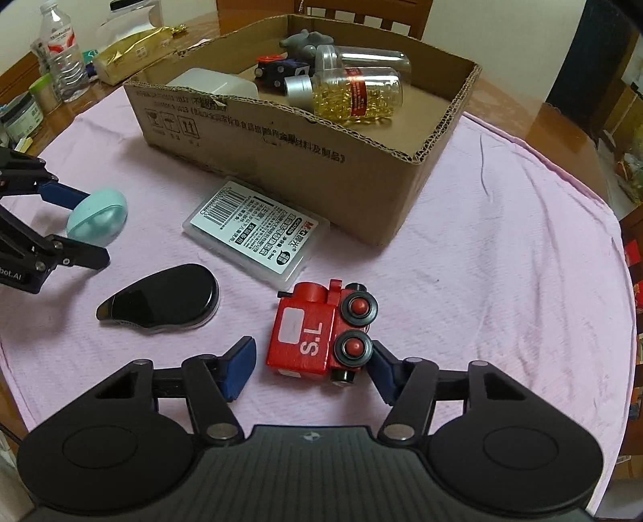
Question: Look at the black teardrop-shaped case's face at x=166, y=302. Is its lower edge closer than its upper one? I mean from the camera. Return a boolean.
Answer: True

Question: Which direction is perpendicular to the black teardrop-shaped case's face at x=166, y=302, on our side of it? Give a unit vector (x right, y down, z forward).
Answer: (0.04, -0.50, -0.87)

